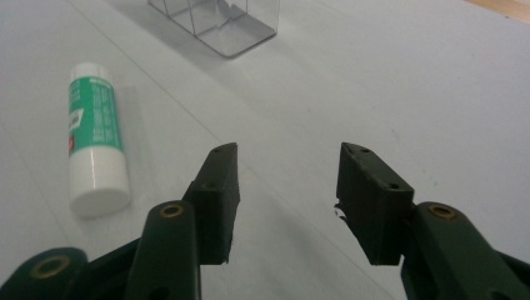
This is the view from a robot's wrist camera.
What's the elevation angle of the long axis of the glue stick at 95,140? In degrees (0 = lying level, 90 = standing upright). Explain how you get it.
Ends: upper 87,62; lower 104,214
Axis, lower to upper (right, down, forward): x=-0.40, y=-0.77, z=0.49
Up: x=0.03, y=-0.57, z=-0.82
Result: 1 deg

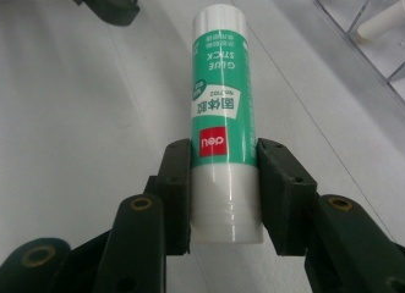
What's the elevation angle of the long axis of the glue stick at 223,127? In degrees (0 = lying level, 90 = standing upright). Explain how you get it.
Ends: upper 218,4; lower 227,242
Axis, lower to upper (right, down, forward): x=-0.01, y=-0.95, z=0.32
Up: x=-0.02, y=-0.39, z=-0.92
Result: 4 deg

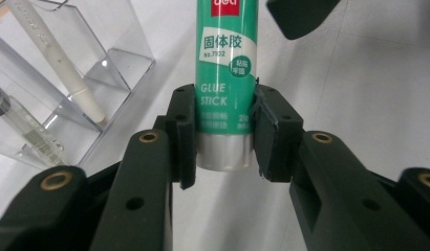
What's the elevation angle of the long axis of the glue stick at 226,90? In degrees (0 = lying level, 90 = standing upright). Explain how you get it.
Ends: upper 228,0; lower 224,171
Axis, lower to upper (right, down, forward): x=0.02, y=-1.00, z=-0.08
Up: x=-0.10, y=-0.49, z=-0.87
Result: 34 deg

